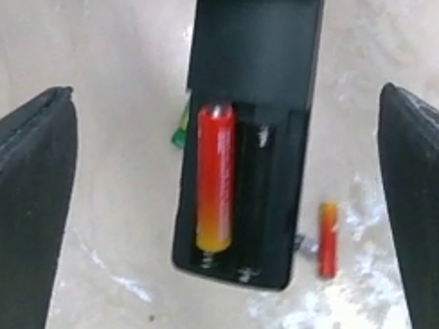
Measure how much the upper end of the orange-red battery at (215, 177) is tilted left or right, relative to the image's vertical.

right by 2 degrees

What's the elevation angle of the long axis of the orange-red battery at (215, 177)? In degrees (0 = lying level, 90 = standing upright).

24 degrees

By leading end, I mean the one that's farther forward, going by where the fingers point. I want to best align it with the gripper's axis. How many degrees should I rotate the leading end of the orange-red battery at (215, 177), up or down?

turn it down by 38 degrees

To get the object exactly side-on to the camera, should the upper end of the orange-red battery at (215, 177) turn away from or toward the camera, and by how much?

turn it away from the camera by 11 degrees

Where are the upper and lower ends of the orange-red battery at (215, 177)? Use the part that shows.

(217, 104) and (213, 252)

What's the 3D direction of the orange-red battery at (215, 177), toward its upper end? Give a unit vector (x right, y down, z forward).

x=0.03, y=-0.98, z=-0.18

